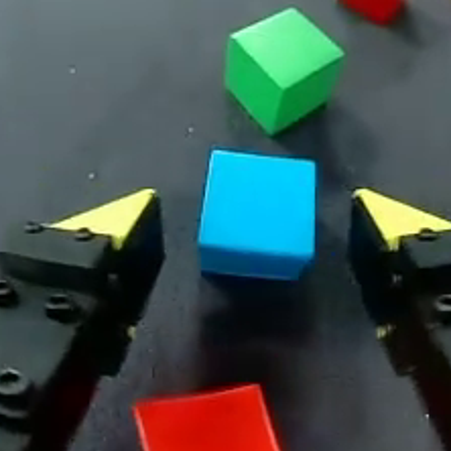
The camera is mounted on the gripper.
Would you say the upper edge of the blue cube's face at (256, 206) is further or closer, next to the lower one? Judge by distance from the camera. Further.
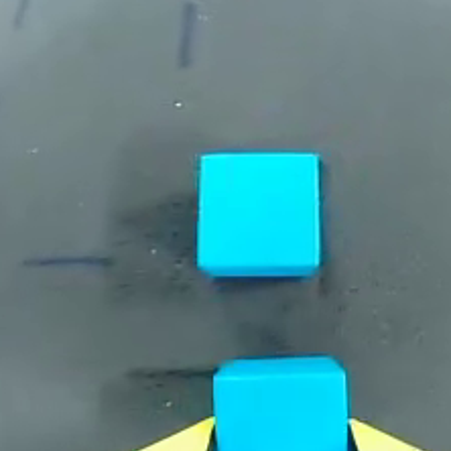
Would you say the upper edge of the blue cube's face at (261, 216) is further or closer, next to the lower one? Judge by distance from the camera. Further.
